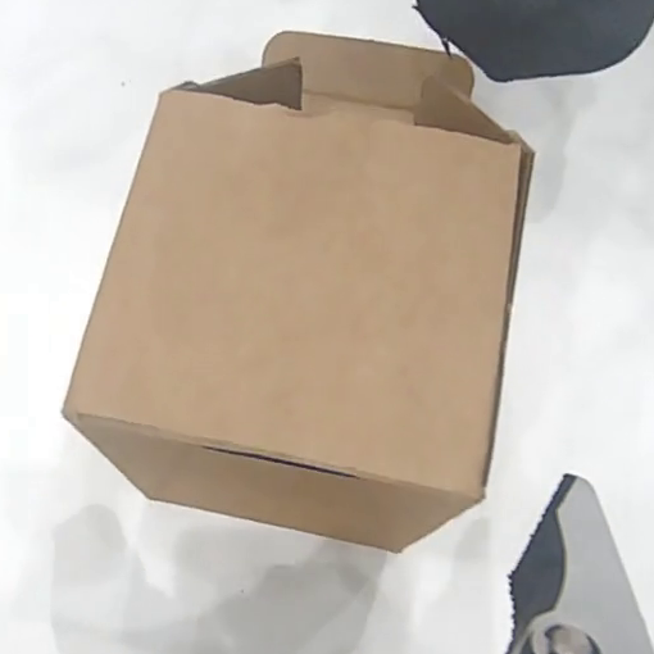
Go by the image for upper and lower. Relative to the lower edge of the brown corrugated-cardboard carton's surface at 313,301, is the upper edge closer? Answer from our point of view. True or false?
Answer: false
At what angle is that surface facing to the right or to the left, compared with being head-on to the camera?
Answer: 3° right
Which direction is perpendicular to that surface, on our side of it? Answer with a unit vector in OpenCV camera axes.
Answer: [0.07, -0.44, -0.89]
